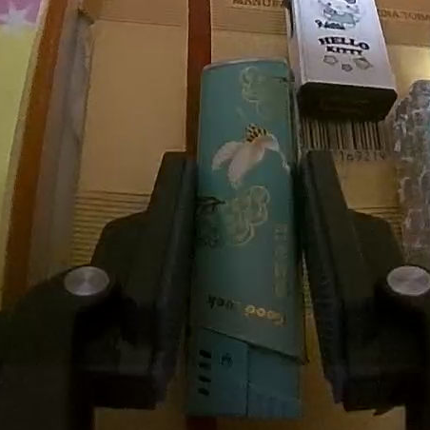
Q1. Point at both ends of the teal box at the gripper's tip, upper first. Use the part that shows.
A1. (246, 60) and (244, 418)

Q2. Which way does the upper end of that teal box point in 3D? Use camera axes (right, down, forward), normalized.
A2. (0.03, -0.96, 0.28)

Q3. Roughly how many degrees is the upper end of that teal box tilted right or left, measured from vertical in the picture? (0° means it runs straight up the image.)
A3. 0 degrees

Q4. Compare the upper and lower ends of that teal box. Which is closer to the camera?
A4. lower

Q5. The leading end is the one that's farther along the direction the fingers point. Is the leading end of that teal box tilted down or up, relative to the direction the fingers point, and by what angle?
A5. 39 degrees up

